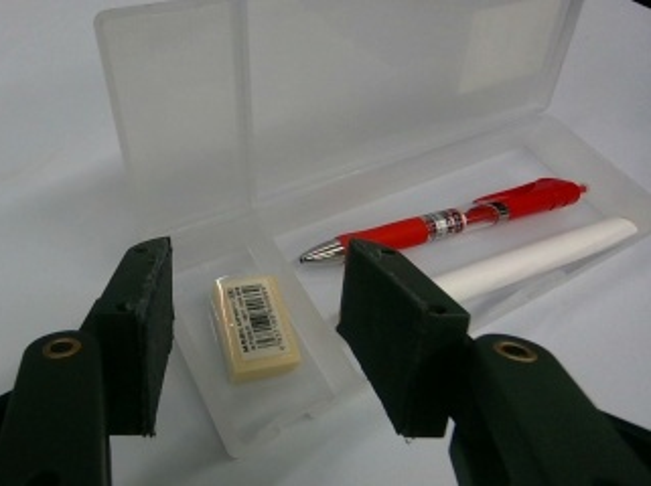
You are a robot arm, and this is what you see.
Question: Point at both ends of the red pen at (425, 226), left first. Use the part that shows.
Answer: (299, 256) and (585, 188)

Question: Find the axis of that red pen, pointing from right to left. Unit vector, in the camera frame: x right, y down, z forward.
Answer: (-0.86, 0.20, -0.47)

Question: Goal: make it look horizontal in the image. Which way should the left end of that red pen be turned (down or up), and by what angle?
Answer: Turn it 13 deg up

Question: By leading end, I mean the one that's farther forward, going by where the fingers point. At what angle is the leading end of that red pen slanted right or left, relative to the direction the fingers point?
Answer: 72 deg right

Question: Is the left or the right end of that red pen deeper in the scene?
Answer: Right

